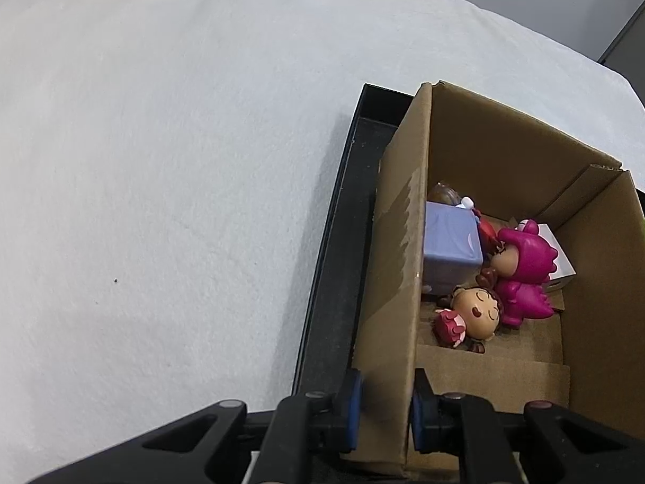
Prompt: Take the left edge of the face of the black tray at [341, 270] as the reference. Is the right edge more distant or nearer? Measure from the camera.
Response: more distant

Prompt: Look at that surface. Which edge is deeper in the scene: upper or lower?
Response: upper

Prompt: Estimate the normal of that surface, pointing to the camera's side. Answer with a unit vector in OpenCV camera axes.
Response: [0.12, -0.52, -0.85]

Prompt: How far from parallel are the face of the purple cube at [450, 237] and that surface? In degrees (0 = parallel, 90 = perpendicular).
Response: 2°

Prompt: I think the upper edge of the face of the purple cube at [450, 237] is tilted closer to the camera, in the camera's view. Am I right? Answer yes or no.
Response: no

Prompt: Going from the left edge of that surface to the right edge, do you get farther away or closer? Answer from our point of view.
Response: farther away

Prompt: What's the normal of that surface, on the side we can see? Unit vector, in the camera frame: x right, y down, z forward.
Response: [0.15, -0.52, -0.84]

